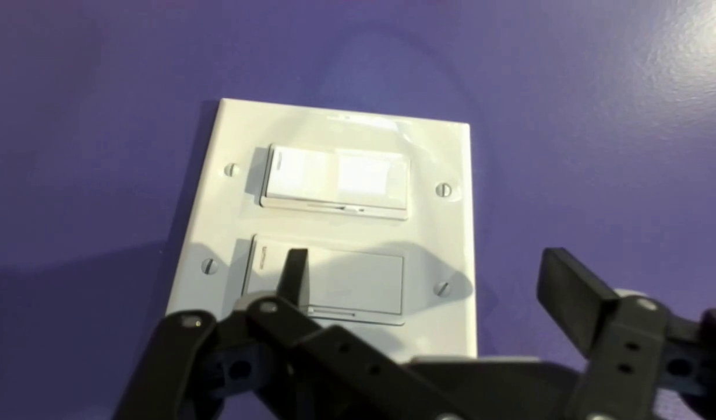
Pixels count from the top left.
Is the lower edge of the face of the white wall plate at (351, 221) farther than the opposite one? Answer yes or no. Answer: no
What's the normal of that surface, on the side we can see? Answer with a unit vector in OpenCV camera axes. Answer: [0.04, -0.41, -0.91]
